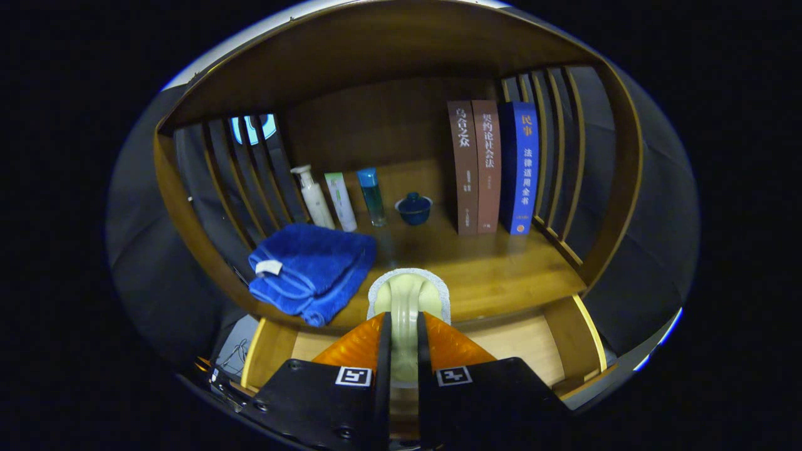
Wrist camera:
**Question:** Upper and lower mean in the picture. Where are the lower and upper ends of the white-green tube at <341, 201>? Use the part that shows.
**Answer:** <351, 231> and <332, 171>

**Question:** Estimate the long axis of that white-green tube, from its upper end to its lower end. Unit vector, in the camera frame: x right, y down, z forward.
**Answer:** (0.15, 0.87, 0.46)

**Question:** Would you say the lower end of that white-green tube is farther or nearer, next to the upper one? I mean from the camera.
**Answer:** Farther

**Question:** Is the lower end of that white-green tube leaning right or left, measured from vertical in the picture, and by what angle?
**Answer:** Right by 18 deg

